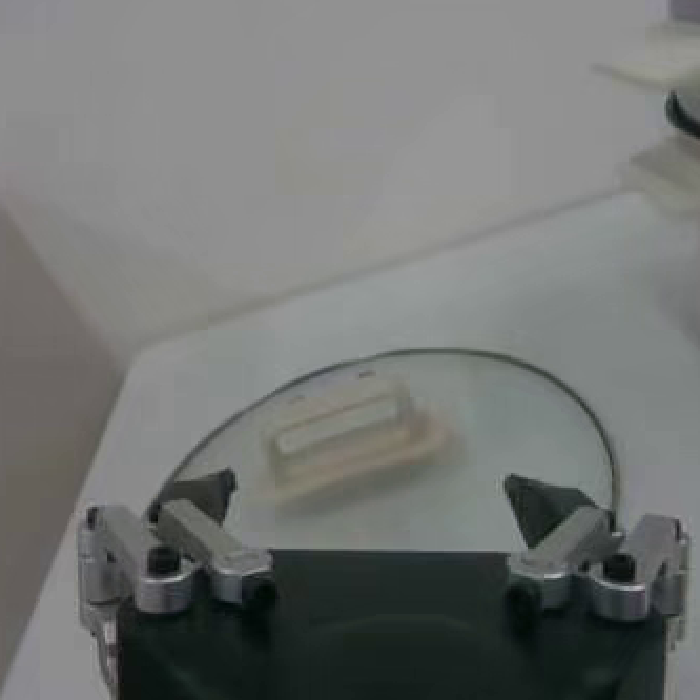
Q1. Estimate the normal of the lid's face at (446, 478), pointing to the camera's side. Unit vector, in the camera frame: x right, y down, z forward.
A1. (-0.29, -0.81, -0.51)

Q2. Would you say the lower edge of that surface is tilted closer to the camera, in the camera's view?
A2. Yes

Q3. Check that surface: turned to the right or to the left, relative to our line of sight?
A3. To the left

